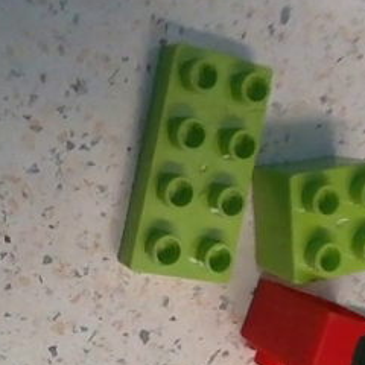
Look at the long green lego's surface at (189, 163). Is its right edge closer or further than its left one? further
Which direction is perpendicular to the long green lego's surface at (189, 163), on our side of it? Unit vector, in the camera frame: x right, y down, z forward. x=0.44, y=0.13, z=-0.89
